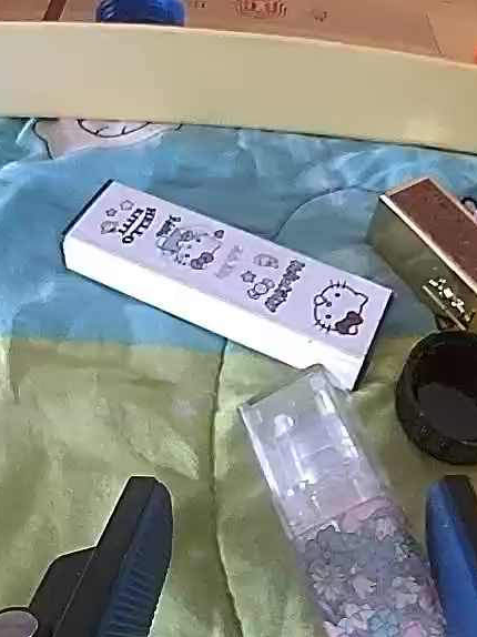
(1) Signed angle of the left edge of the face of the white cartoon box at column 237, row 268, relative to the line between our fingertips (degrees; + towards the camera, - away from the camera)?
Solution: 8
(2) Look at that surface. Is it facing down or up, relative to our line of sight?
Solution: Up
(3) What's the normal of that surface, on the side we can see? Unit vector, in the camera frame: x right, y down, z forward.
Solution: [0.08, -0.59, -0.81]
